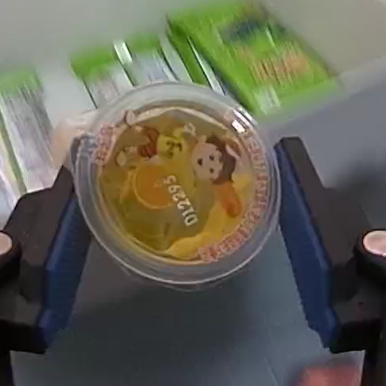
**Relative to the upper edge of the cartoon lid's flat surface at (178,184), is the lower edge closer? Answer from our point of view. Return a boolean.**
true

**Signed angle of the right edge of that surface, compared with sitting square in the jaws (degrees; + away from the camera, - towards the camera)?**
5

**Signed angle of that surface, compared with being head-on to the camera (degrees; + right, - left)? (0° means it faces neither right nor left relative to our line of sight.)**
4

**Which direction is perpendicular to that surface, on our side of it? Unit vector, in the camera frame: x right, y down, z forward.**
[0.10, -0.20, -0.98]

